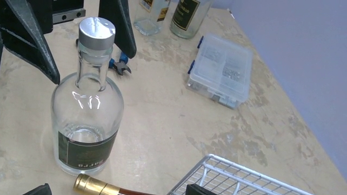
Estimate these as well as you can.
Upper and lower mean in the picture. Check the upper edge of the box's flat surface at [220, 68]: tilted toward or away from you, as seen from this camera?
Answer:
away from me
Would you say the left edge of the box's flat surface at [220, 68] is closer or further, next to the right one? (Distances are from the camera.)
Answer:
closer
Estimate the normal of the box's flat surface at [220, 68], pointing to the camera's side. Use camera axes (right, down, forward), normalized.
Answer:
[0.34, -0.66, -0.67]
